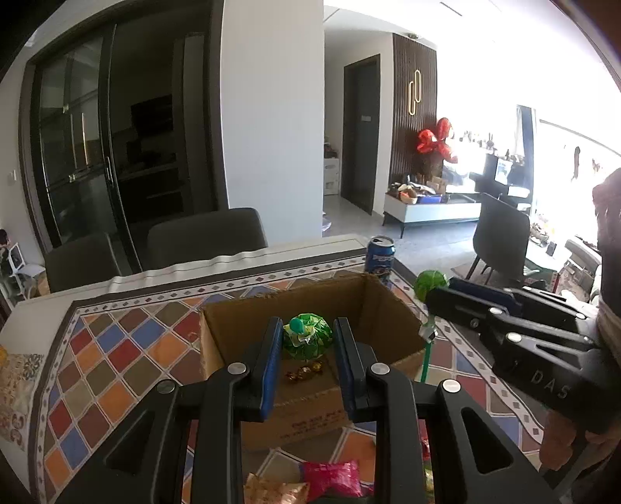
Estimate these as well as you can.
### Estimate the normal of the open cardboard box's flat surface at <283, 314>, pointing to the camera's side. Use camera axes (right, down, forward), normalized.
[0.34, 0.45, -0.82]

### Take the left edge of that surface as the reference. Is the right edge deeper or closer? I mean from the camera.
Deeper.

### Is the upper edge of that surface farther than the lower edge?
No.

